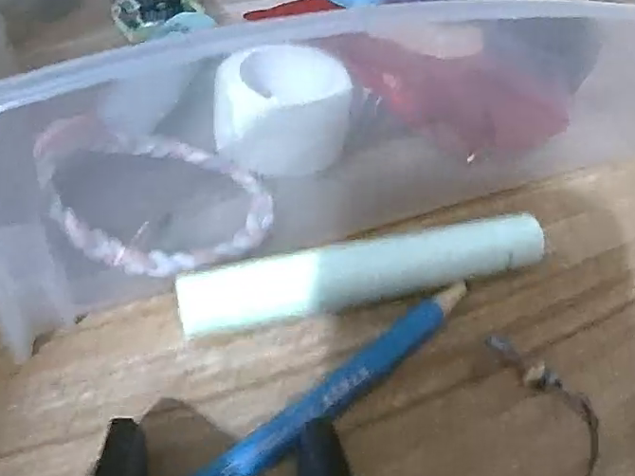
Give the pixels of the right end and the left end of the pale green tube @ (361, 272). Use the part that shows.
(543, 235) and (178, 309)
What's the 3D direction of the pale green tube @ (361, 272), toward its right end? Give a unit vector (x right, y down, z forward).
(0.93, -0.17, 0.33)
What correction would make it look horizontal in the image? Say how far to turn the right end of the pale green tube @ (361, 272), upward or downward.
turn it down by 11°
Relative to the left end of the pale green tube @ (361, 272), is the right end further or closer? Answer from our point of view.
further
